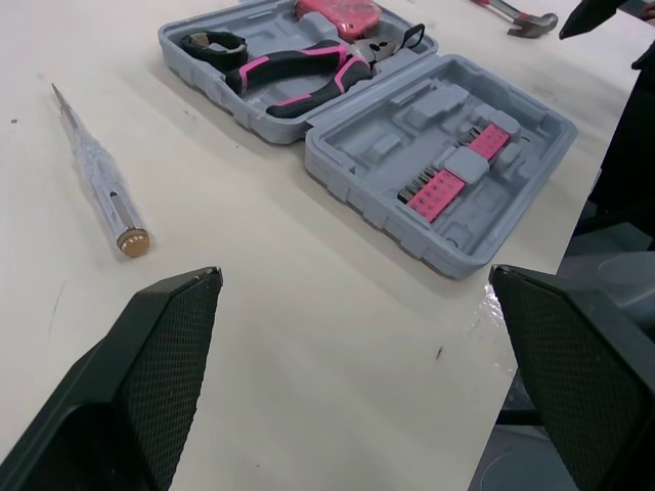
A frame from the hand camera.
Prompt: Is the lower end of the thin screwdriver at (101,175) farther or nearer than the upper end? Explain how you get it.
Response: Ends: lower (140,255); upper (55,83)
Axis, upper to lower (right, down, forward): (0.56, 0.70, -0.44)
Result: nearer

